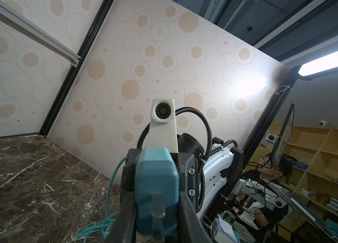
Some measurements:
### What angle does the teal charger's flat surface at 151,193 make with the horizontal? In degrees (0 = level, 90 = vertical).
84 degrees

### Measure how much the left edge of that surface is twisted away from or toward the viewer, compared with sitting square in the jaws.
2 degrees away from the viewer

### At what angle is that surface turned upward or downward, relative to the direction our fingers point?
30 degrees upward

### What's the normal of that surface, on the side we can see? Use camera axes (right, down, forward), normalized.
[0.08, -0.06, -1.00]

